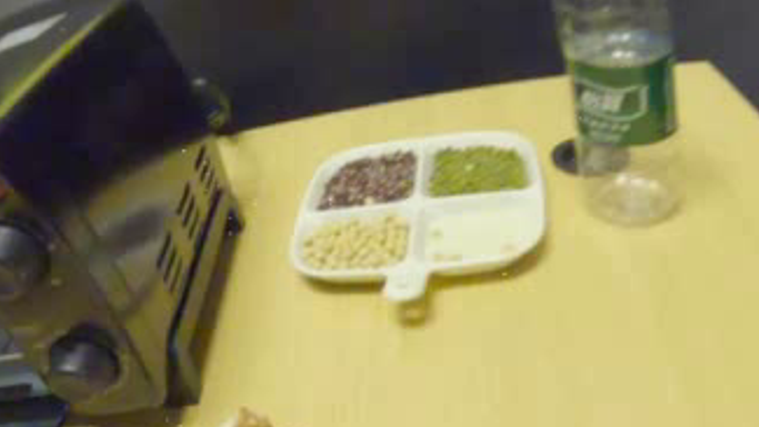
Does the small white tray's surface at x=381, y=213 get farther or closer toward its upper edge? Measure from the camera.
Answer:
Farther
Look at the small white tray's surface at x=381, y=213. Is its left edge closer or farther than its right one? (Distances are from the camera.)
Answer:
Farther
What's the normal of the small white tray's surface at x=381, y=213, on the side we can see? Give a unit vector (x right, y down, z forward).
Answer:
[-0.21, -0.74, -0.64]
